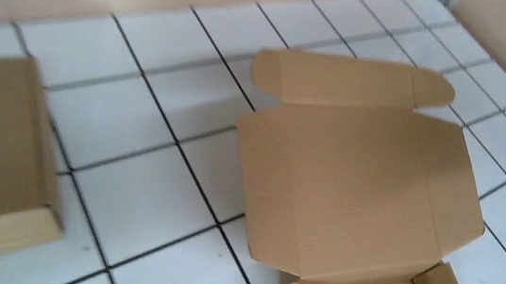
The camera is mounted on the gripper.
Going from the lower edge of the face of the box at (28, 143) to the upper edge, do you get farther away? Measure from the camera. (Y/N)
Y

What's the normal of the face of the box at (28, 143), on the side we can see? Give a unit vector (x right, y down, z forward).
[0.22, -0.59, -0.78]

